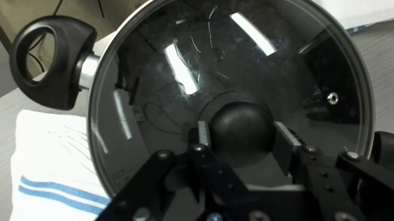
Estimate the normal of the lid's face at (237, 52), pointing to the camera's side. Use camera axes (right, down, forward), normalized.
x=0.02, y=0.13, z=-0.99
